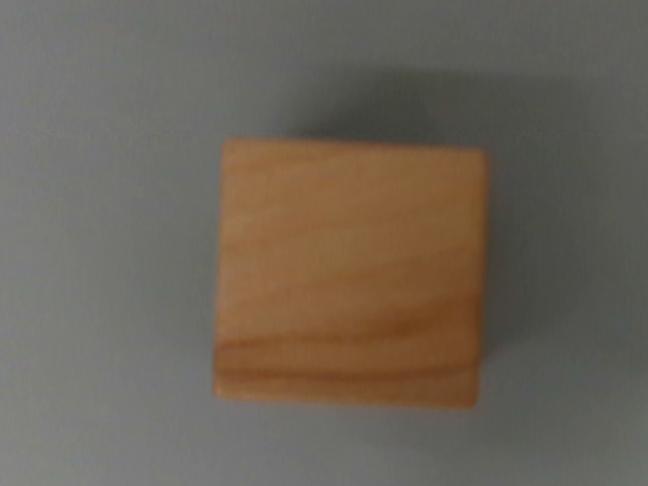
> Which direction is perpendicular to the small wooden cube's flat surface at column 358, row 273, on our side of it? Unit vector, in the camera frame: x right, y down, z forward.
[-0.07, -0.03, -1.00]
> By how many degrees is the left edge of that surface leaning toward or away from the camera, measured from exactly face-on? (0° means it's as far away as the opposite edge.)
2 degrees away from the camera.
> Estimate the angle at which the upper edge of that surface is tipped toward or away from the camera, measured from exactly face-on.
0 degrees.
